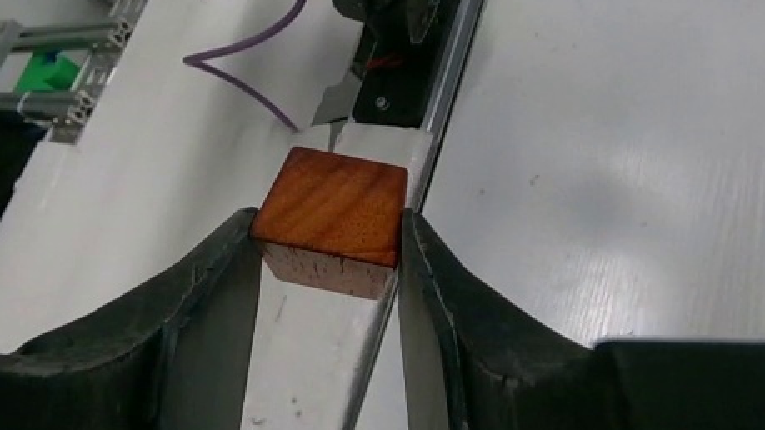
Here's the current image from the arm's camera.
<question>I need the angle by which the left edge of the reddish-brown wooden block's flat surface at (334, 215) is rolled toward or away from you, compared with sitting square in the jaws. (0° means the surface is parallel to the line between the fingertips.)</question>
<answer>6° toward</answer>
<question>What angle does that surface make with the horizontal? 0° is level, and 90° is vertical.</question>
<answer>47°</answer>
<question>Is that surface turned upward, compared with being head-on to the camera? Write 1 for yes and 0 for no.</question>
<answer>1</answer>
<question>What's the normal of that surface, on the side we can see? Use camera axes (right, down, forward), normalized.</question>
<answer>x=0.13, y=-0.83, z=-0.55</answer>
